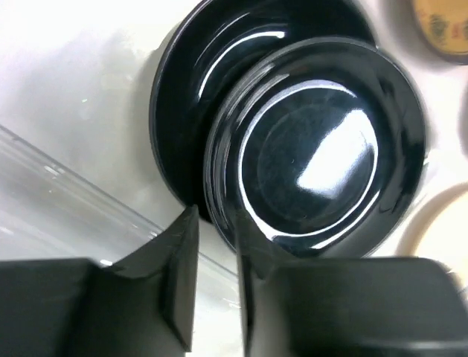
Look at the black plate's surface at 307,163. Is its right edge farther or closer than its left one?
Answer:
farther
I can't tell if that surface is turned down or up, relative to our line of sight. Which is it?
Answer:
down
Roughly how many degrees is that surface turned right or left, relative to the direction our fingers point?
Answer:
17 degrees right
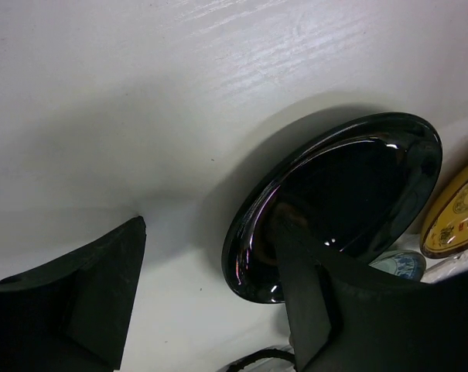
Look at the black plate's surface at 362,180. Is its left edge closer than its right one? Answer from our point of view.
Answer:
yes
